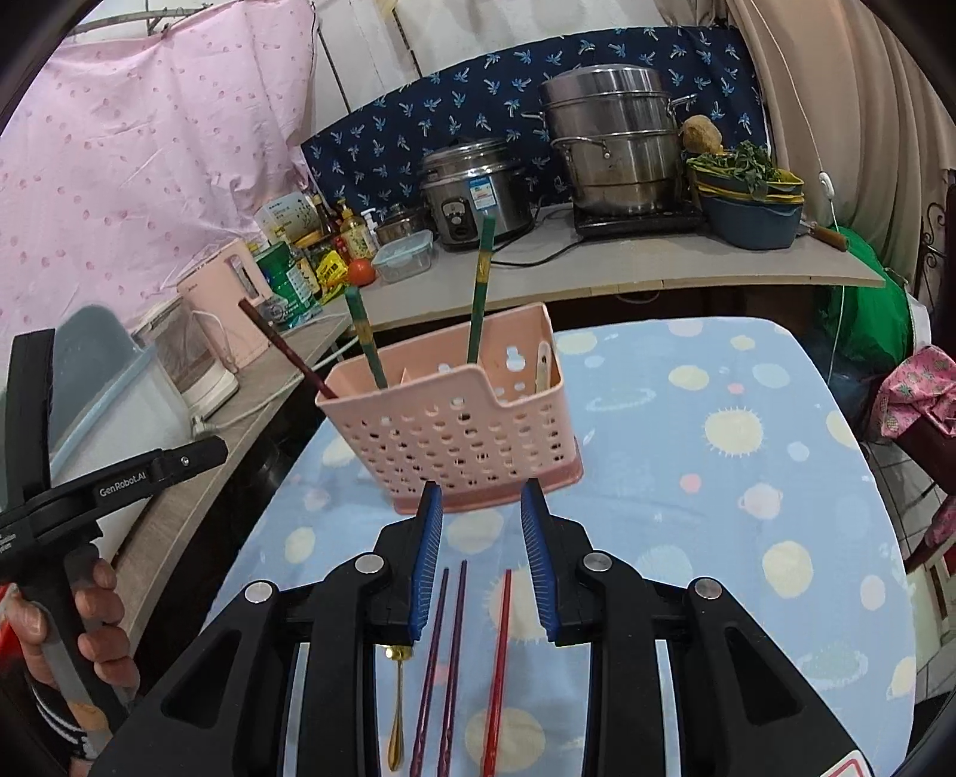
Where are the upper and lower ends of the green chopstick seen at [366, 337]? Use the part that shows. [349, 286] and [383, 389]
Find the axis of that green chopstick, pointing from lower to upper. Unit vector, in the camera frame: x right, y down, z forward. (0.00, -0.57, -0.82)
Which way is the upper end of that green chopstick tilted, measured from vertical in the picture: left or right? Left.
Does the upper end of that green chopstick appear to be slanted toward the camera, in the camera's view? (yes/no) Yes.
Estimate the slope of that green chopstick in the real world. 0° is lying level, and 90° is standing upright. 64°.
